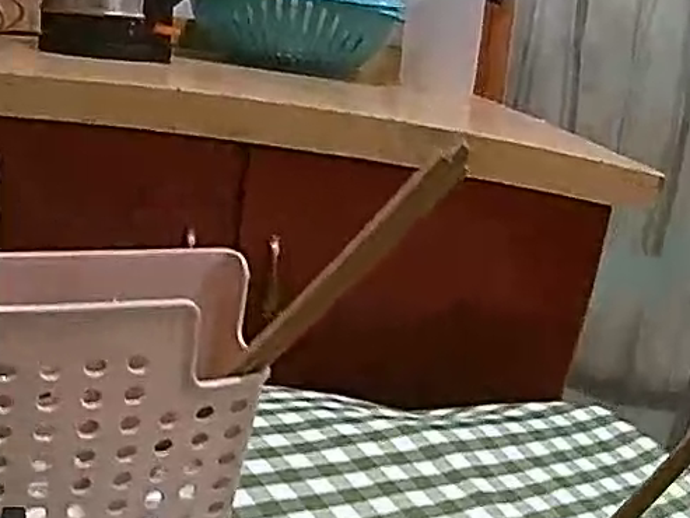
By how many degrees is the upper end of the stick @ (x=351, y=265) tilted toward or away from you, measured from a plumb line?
toward me by 9°
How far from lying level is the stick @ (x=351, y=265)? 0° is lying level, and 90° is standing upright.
57°
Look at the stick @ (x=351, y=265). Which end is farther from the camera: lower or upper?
the lower end
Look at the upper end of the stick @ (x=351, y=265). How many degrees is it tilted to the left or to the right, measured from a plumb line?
to the right by 33°
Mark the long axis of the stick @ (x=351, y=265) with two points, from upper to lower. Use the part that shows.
(x=464, y=146) and (x=232, y=380)
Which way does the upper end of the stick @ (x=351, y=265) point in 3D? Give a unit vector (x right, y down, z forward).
(0.67, -0.66, -0.34)
